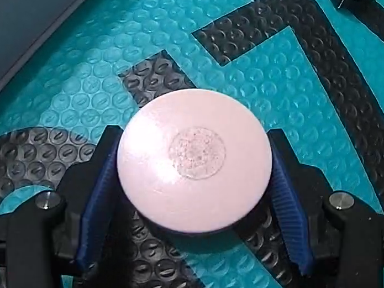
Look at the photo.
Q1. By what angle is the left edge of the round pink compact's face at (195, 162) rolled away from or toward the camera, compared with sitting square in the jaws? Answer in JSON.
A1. {"direction": "none", "degrees": 0}

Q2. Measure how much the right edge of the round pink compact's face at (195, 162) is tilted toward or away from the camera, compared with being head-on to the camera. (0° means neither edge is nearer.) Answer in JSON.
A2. {"direction": "away", "degrees": 2}

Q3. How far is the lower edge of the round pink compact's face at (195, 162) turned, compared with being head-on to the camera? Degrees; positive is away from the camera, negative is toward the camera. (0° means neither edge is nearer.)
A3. -18

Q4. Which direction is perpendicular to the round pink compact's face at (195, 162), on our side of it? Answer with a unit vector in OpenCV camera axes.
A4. x=0.02, y=-0.37, z=-0.93

